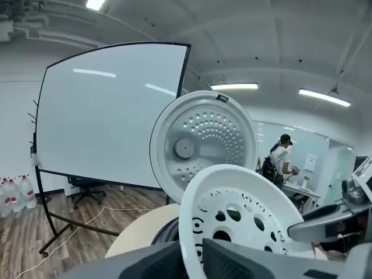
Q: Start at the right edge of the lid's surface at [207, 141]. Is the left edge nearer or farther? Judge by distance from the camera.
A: nearer
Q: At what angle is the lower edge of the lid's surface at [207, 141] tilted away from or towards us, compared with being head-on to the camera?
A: 3 degrees towards
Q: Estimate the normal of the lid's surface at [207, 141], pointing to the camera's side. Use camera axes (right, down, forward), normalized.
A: (0.29, -0.08, -0.95)
